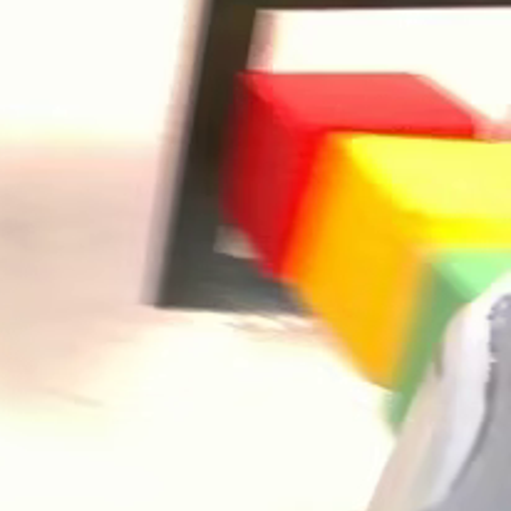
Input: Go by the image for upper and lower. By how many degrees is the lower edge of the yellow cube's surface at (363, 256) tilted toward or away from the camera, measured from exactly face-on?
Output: toward by 2 deg
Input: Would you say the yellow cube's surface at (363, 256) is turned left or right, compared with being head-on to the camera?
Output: left
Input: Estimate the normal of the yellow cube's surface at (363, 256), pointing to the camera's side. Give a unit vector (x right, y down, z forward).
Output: x=-0.91, y=-0.02, z=-0.42
